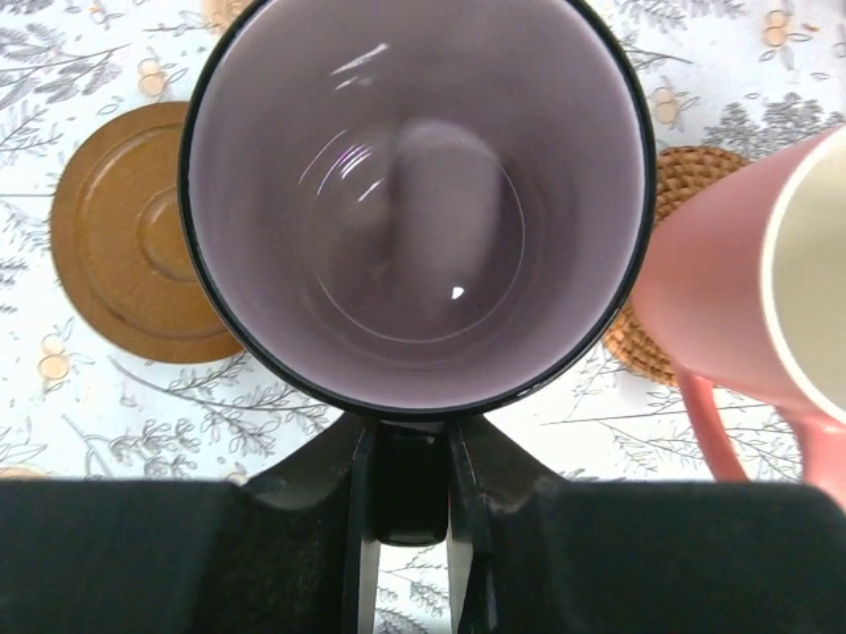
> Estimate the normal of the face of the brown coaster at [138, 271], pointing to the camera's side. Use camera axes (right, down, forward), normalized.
x=0.10, y=-0.03, z=-0.99
